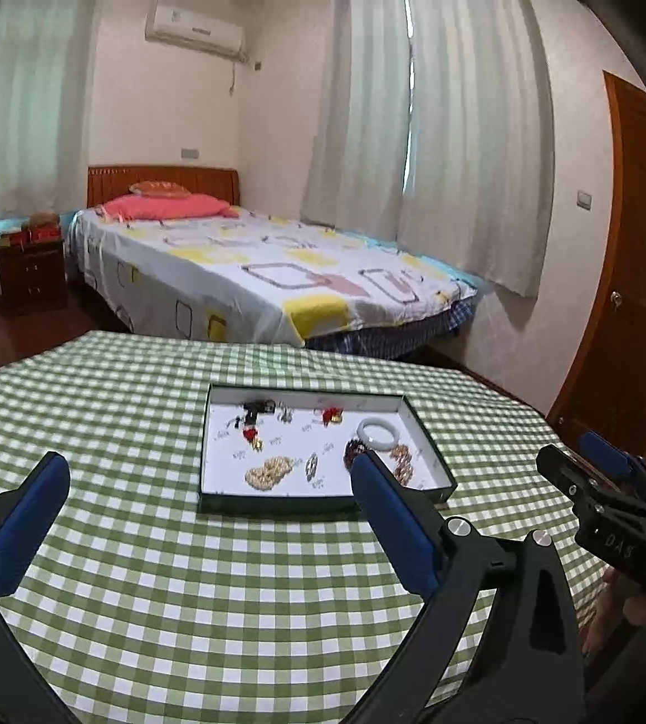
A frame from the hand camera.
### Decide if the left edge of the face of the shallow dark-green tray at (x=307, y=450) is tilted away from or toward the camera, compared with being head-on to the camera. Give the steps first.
Normal (right, down, forward): (0.21, -0.86, -0.46)
Result: Toward.

